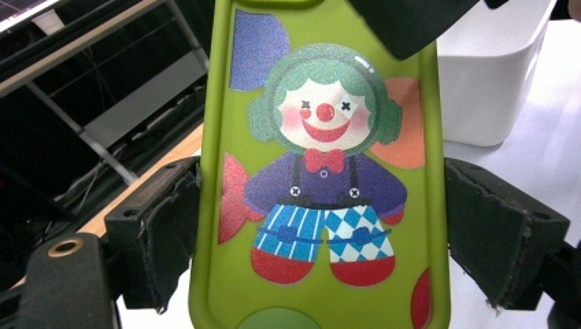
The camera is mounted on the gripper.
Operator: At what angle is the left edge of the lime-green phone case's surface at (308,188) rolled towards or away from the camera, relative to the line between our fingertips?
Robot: 1° away from the camera
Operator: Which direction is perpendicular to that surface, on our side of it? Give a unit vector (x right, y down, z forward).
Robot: x=-0.02, y=-0.20, z=-0.98
